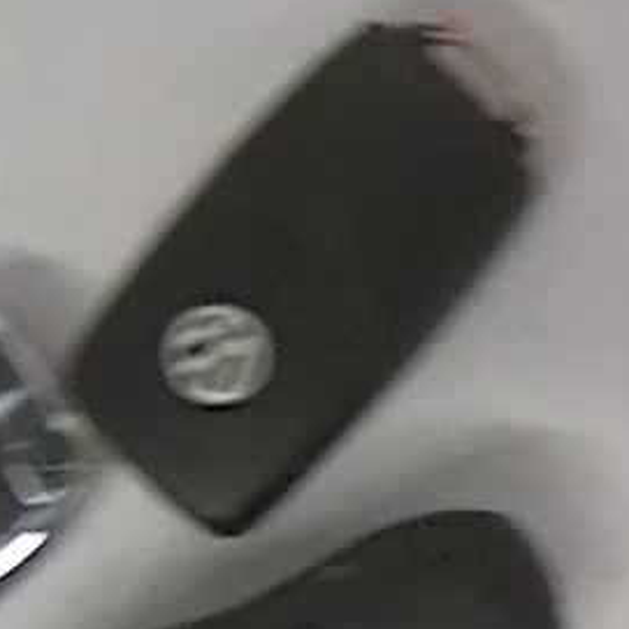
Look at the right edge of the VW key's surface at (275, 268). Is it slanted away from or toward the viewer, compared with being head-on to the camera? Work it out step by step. Normal (right, down, forward): (-0.17, -0.16, -0.97)
Result: Toward.
